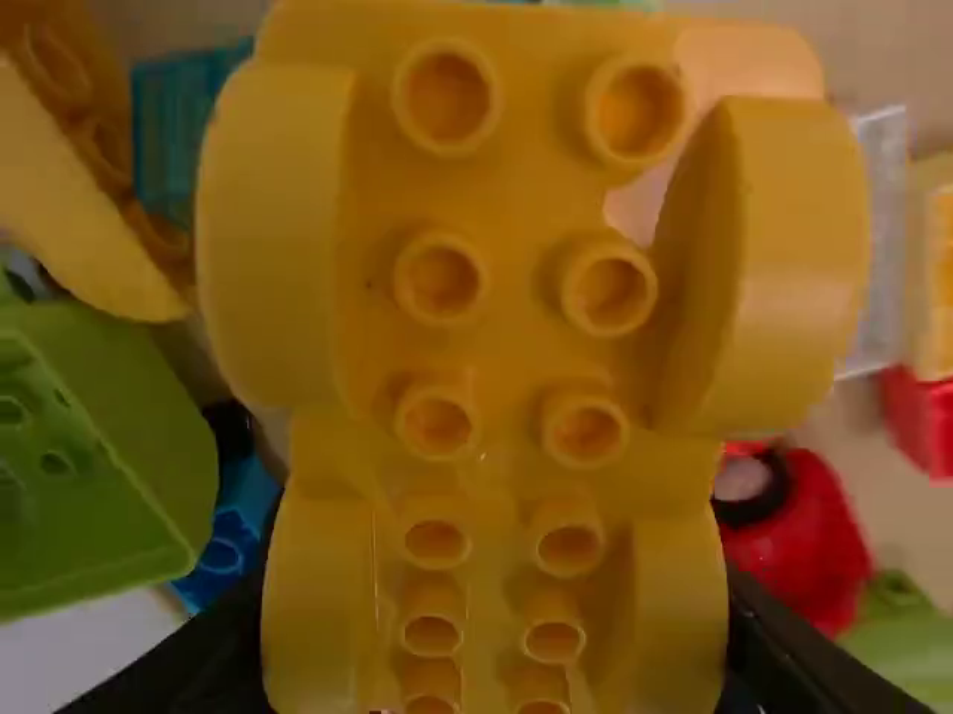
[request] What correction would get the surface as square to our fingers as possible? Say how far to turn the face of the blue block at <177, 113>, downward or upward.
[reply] turn it 24° downward
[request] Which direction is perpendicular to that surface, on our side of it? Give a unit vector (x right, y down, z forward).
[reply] (-0.04, 0.02, -1.00)
